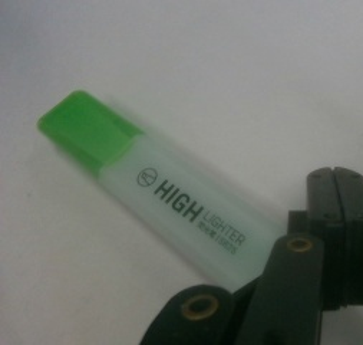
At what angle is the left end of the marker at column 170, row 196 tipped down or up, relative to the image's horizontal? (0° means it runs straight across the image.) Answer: Up by 38 deg.
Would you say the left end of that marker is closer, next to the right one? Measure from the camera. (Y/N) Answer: N
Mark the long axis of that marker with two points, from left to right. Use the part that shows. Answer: column 55, row 106 and column 264, row 269
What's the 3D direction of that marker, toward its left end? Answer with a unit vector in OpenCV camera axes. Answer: [-0.71, -0.58, 0.39]
